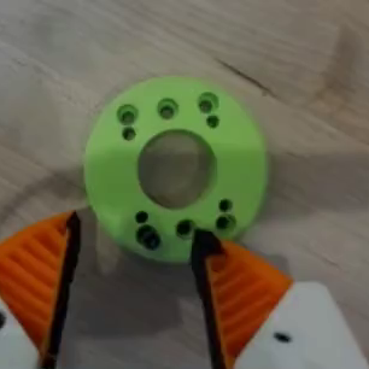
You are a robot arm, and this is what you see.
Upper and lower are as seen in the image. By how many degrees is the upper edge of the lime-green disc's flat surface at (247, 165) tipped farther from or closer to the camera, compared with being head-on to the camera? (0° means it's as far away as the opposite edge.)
3 deg farther.
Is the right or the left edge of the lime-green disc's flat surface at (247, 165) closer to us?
Left.
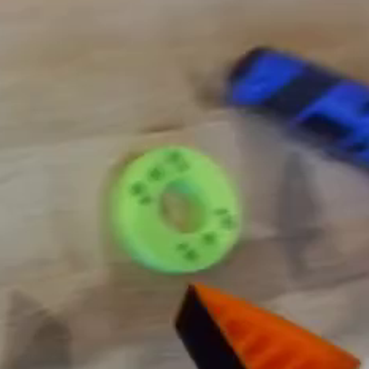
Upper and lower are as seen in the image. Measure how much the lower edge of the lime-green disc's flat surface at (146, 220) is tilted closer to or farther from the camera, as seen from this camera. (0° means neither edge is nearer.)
15 deg closer.
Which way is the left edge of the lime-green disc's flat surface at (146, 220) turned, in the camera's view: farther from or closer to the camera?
Closer.
